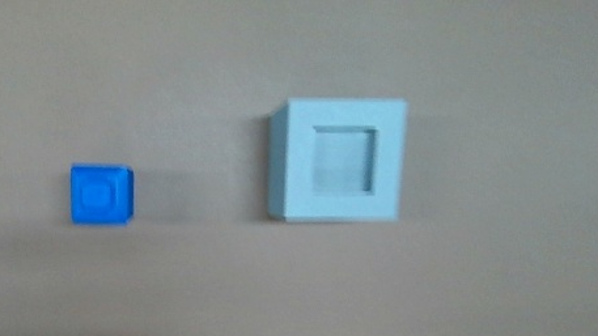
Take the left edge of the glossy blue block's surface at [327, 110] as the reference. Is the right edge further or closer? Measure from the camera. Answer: further
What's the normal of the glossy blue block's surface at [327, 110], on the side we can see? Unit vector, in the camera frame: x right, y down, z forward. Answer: (0.19, 0.05, -0.98)
